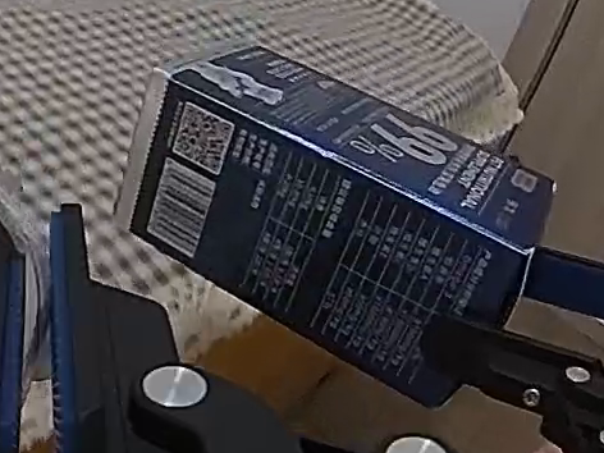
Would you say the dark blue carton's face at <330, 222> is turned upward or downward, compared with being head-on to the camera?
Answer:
Downward
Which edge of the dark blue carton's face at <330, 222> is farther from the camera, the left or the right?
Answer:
The left edge
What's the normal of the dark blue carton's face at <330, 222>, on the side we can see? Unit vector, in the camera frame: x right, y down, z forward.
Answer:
x=-0.40, y=0.34, z=-0.85
